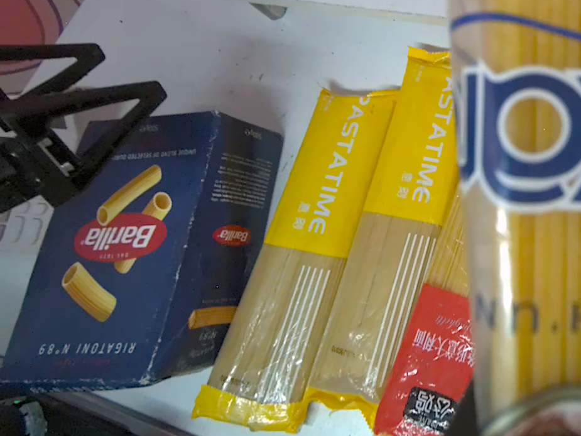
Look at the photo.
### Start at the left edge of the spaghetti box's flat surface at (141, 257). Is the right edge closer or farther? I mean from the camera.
Closer.

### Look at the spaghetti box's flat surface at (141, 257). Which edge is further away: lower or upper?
Upper.

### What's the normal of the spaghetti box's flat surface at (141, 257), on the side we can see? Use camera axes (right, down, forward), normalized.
(-0.65, -0.11, -0.75)

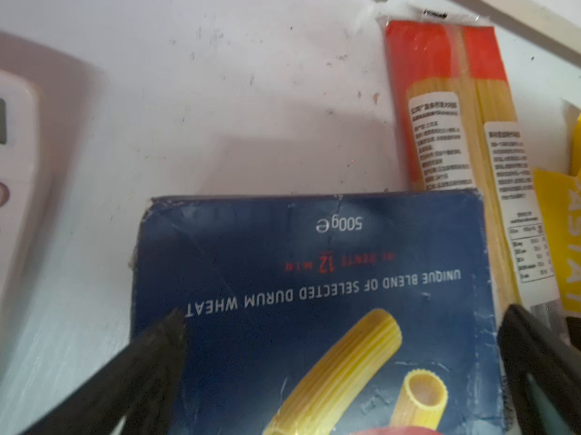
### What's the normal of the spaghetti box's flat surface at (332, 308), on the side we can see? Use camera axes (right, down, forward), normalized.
(0.15, 0.04, -0.99)

